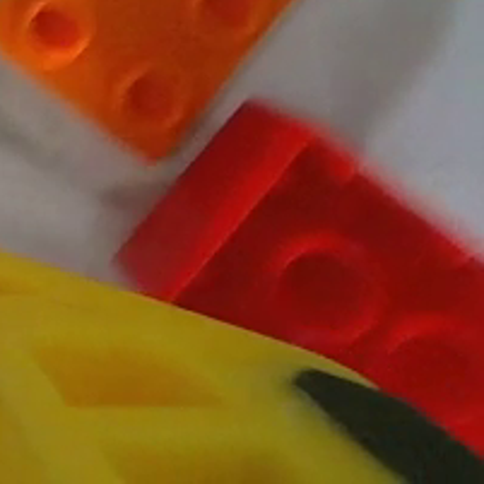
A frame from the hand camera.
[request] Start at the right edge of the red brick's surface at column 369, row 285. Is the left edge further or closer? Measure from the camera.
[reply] Closer
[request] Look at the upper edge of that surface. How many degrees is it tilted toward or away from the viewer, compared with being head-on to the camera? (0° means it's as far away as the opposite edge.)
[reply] Toward by 19 degrees
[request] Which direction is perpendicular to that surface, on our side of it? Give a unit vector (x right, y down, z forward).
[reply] x=0.28, y=0.29, z=-0.92
